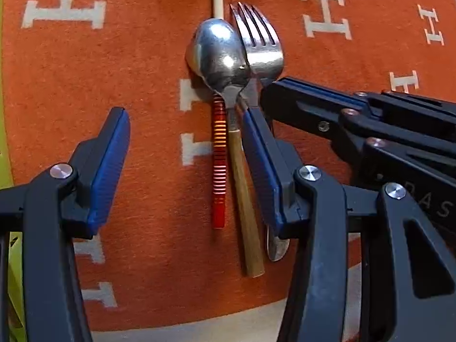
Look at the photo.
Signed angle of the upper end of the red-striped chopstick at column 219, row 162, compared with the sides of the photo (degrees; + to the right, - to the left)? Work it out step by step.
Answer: Ends: upper column 219, row 95; lower column 218, row 228
Result: 1
